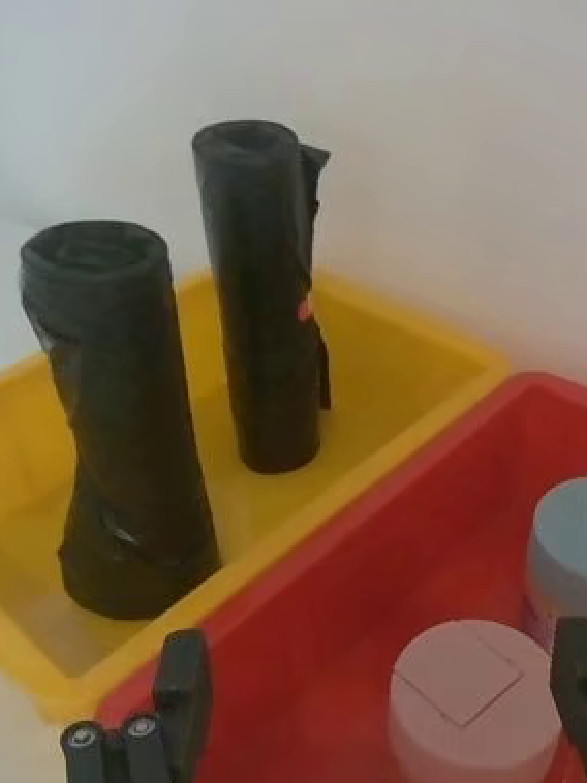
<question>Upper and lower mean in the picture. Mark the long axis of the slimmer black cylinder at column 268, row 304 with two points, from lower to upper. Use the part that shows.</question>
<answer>column 283, row 471 and column 252, row 120</answer>
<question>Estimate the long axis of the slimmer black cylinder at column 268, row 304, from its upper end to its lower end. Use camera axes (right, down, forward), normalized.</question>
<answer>x=0.05, y=0.80, z=0.59</answer>
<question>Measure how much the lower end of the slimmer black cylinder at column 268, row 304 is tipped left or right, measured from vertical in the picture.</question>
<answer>5° right</answer>
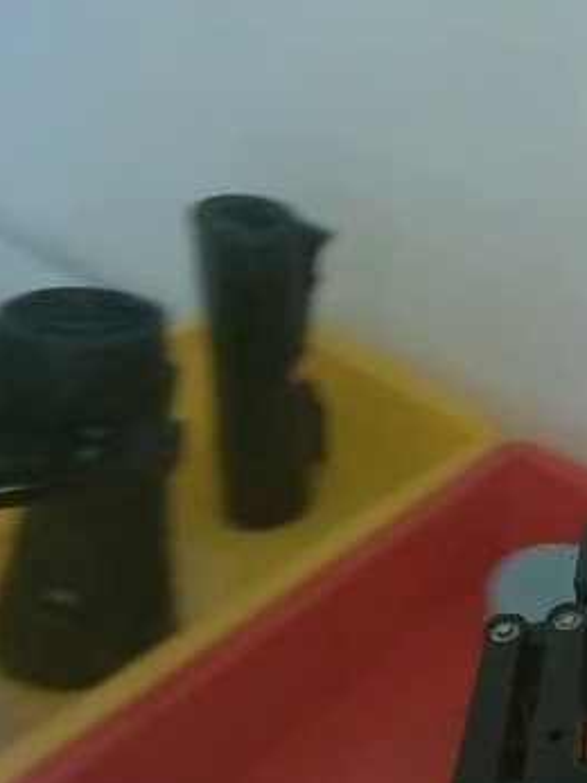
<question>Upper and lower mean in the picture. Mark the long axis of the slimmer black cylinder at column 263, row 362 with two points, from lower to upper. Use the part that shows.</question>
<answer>column 271, row 527 and column 255, row 196</answer>
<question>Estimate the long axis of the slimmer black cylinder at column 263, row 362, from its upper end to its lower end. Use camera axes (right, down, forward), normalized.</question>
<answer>x=0.02, y=0.81, z=0.59</answer>
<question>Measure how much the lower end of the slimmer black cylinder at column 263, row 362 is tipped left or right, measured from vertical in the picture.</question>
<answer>3° right</answer>
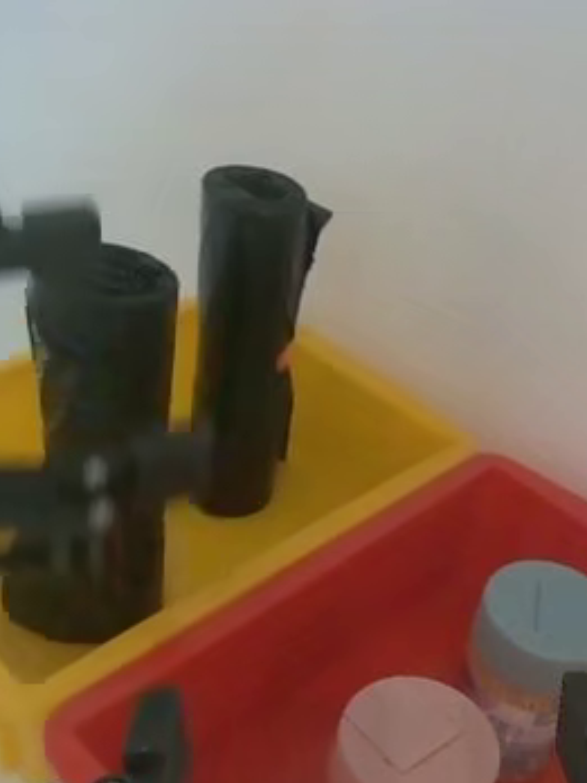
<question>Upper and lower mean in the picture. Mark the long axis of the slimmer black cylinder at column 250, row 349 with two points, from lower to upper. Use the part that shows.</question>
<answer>column 239, row 518 and column 261, row 167</answer>
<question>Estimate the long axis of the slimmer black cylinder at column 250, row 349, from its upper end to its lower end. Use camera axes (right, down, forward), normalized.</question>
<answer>x=-0.09, y=0.83, z=0.55</answer>
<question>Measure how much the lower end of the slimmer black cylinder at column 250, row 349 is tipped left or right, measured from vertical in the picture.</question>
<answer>4° left</answer>
